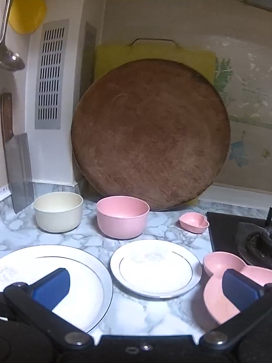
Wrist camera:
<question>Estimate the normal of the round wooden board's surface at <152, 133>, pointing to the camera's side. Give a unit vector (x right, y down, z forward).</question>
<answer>(-0.07, 0.35, -0.93)</answer>
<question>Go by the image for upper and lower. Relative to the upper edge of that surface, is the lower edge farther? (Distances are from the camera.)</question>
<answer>Yes.</answer>
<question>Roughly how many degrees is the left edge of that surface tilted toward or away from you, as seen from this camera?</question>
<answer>0°.</answer>
